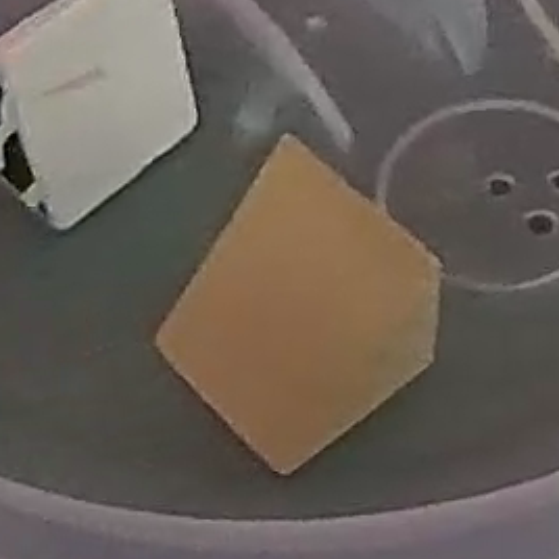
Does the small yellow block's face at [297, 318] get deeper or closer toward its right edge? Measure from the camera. closer
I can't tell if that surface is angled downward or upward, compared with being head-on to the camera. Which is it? downward
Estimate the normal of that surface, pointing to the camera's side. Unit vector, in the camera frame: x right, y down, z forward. x=-0.47, y=0.12, z=-0.87
